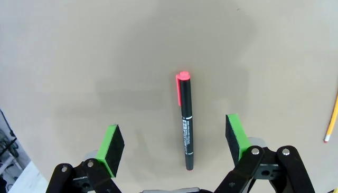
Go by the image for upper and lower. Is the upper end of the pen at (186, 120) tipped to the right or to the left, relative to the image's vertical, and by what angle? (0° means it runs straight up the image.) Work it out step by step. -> Ends: upper (182, 71); lower (190, 170)
Result: Left by 5°.
